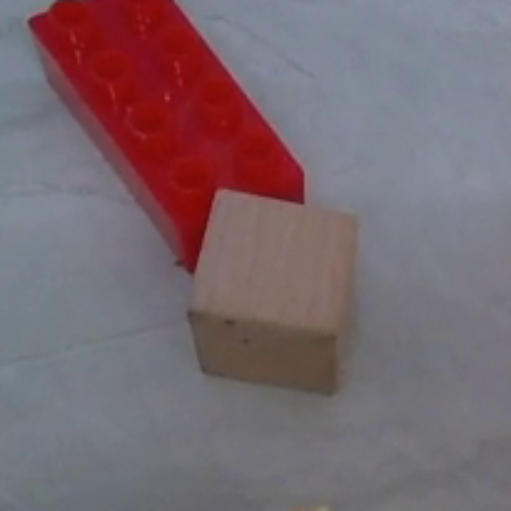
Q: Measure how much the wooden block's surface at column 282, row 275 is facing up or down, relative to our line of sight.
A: 30 degrees up
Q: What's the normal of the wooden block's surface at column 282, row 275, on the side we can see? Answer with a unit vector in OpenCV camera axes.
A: x=-0.03, y=-0.52, z=-0.86
